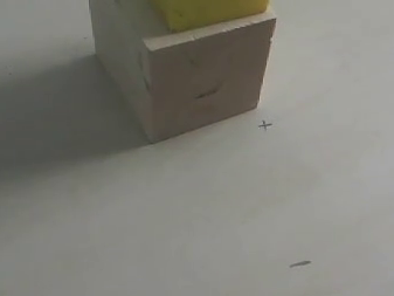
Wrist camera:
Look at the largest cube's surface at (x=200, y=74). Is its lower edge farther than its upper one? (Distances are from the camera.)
yes
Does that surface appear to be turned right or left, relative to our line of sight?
right
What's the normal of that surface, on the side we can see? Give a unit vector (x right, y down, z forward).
[0.45, 0.75, -0.49]
